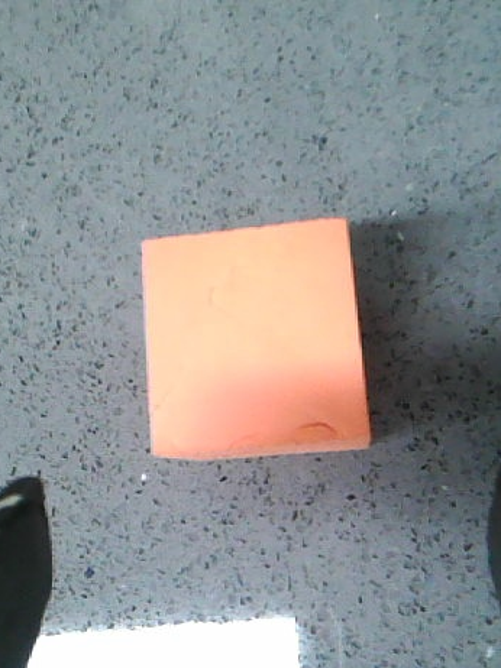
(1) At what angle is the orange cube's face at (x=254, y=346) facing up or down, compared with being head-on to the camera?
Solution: 10° up
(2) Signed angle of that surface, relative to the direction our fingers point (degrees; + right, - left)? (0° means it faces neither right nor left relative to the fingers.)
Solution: -7
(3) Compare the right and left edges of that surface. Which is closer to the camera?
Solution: right
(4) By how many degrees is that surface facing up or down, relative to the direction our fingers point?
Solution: 32° up
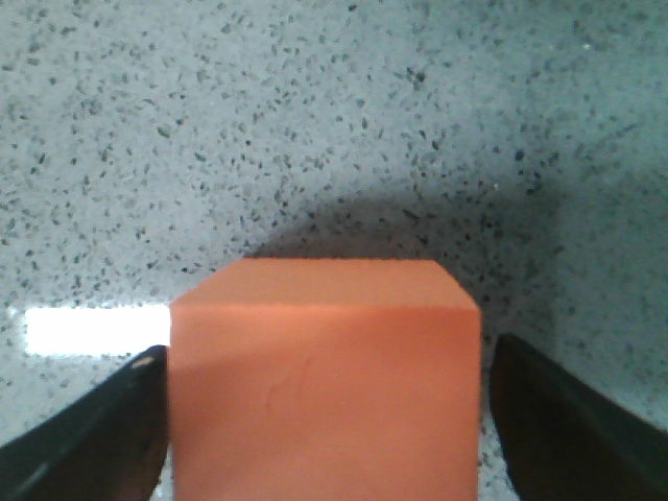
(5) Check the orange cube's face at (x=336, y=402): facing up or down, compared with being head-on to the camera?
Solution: down
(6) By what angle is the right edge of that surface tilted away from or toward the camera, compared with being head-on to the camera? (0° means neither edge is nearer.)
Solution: 2° toward
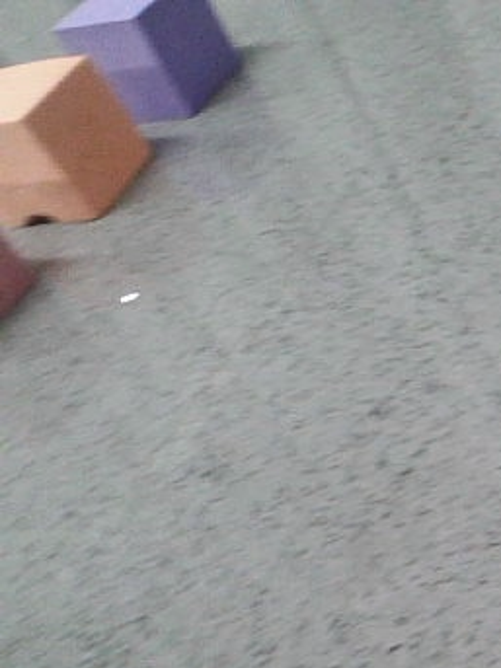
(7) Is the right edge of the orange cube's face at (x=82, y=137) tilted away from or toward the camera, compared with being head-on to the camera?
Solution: away
